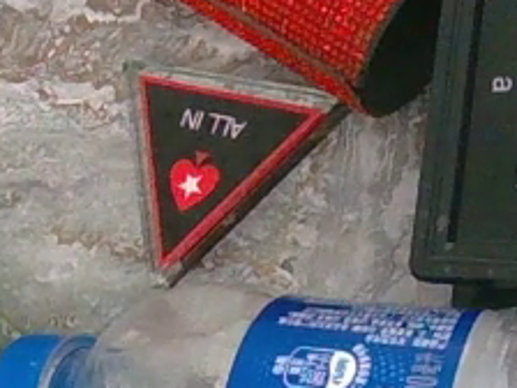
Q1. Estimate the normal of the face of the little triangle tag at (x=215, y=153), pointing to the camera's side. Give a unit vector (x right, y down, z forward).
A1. (-0.41, -0.29, -0.86)

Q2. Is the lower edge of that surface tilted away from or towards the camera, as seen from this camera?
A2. towards the camera

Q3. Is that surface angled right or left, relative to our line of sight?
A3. left

